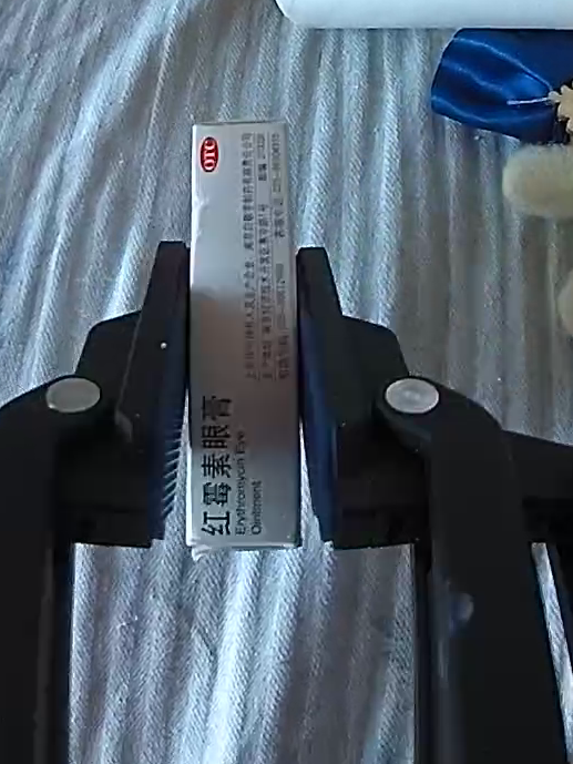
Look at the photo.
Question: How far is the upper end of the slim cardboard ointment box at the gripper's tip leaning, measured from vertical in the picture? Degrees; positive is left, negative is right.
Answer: 1

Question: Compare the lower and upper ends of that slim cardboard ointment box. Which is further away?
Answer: Upper.

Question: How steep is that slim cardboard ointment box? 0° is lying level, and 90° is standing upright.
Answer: 4 degrees.

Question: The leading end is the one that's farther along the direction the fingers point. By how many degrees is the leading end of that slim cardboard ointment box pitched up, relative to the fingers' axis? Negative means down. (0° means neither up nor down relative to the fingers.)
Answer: 39

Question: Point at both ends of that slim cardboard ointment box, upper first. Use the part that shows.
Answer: (239, 122) and (250, 551)

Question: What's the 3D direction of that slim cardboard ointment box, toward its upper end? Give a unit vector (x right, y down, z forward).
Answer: (-0.05, -0.98, 0.20)

